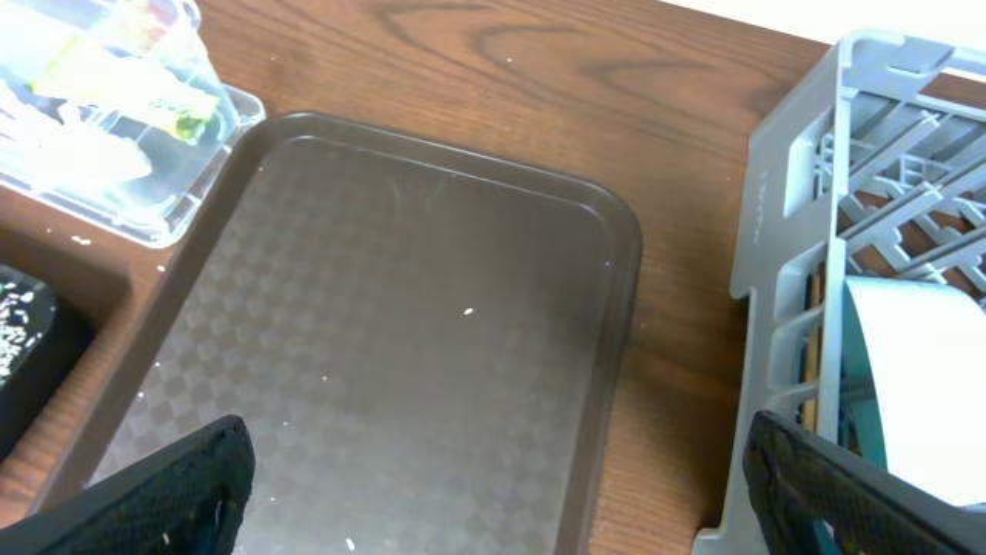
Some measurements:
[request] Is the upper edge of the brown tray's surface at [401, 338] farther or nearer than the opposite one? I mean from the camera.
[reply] farther
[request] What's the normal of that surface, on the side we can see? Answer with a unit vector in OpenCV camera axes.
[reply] (0.04, -0.37, -0.93)
